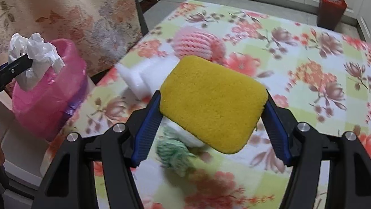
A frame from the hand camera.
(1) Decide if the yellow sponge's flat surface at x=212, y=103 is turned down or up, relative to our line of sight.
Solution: Up
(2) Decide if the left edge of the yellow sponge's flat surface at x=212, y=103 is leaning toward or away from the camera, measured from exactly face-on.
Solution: Away
